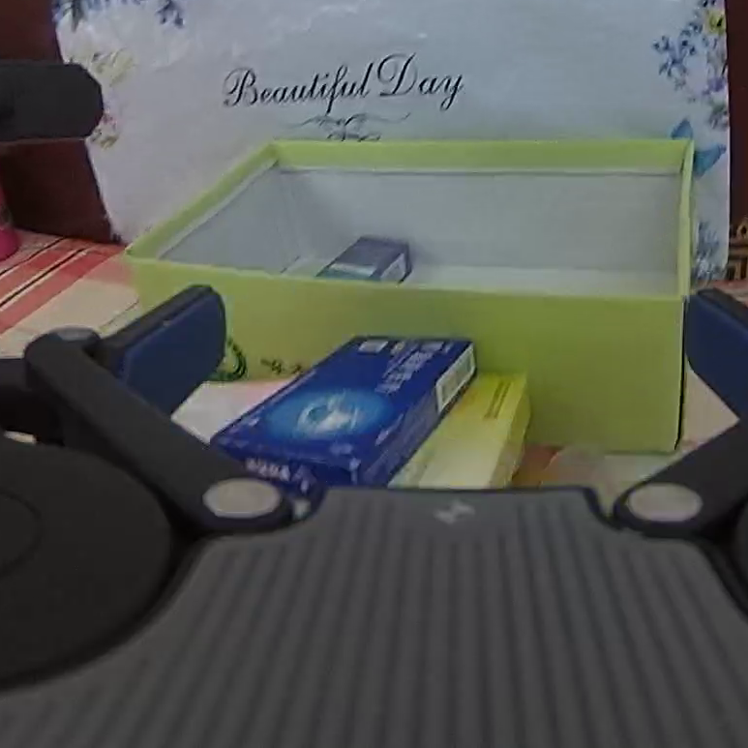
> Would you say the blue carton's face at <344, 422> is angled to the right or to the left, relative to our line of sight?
To the left
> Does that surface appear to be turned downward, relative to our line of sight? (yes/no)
No
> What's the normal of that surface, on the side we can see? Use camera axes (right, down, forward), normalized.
[-0.13, -0.91, -0.40]
